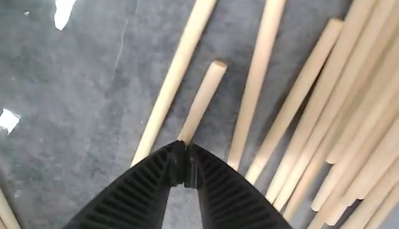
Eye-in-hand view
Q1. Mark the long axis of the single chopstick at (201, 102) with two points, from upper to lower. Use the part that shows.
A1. (220, 61) and (181, 143)

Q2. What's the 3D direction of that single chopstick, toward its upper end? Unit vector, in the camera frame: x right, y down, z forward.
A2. [0.34, -0.70, -0.63]

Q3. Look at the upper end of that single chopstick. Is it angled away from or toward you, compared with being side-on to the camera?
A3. Toward.

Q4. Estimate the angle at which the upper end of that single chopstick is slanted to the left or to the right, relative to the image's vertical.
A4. Right by 25°.

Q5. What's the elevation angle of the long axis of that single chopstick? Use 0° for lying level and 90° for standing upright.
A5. 3°.

